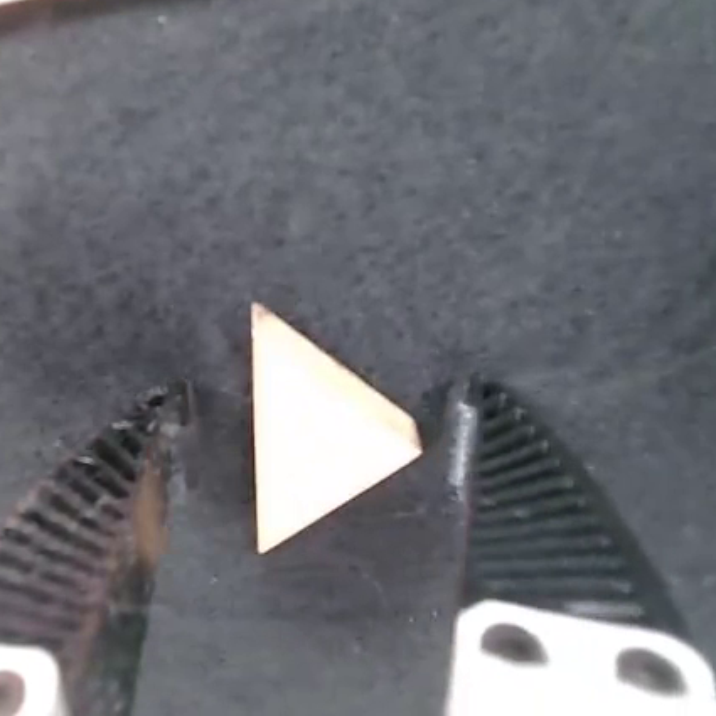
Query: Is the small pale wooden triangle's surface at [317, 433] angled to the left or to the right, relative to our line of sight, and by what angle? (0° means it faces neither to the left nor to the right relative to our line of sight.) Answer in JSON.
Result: {"direction": "left", "degrees": 3}
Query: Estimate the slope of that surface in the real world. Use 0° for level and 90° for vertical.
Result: 1 degree
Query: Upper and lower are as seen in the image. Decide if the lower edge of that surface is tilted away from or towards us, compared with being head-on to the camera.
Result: away
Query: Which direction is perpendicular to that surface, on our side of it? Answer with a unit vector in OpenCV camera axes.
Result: [0.00, 0.55, -0.83]
